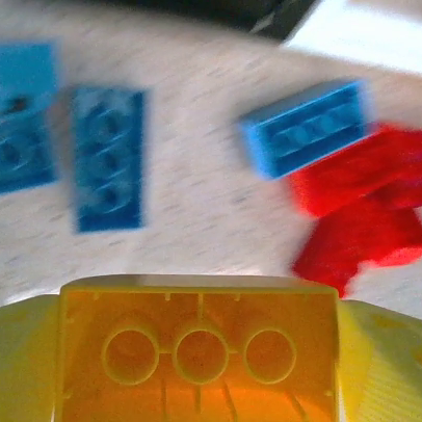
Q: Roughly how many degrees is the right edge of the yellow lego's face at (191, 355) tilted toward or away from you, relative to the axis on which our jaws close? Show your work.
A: Normal (right, down, forward): [0.11, 0.00, -0.99]
Line between the fingertips: [1.00, 0.00, 0.03]
Result: away from me by 5 deg
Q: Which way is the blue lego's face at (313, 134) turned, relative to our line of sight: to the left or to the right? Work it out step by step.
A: Normal (right, down, forward): [0.31, 0.24, -0.92]
Result: to the right
